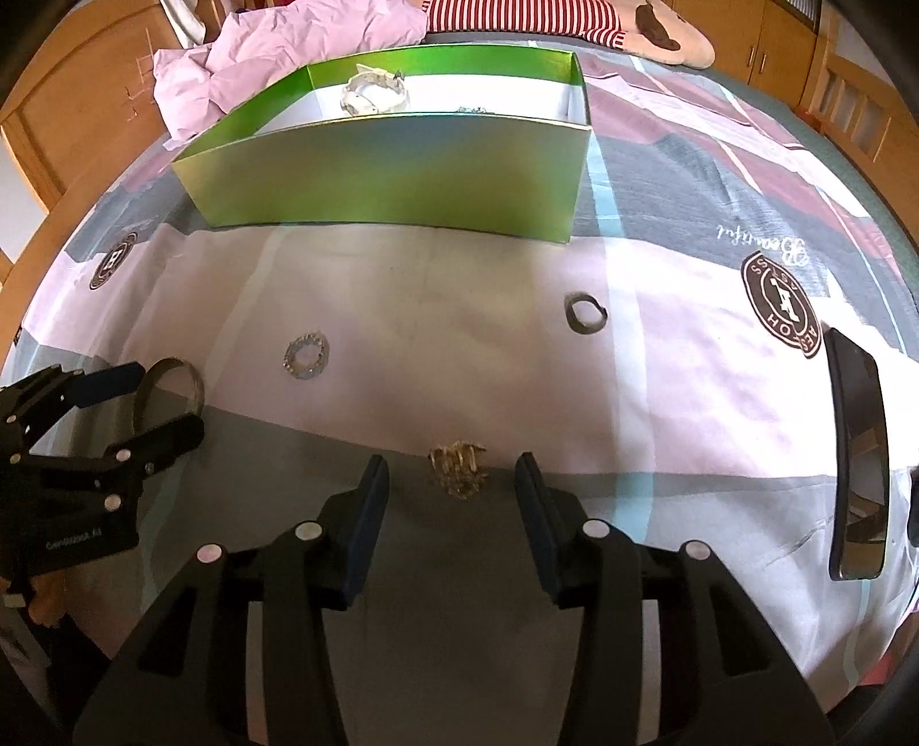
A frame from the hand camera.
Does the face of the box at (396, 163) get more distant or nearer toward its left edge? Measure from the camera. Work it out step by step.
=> Normal (right, down, forward): [-0.23, 0.88, -0.42]
Result: More distant.
